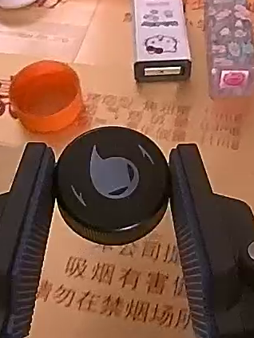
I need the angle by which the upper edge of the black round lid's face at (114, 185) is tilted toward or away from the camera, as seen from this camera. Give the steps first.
Normal (right, down, forward): (0.04, -0.36, -0.93)
Result: Away by 19 degrees.
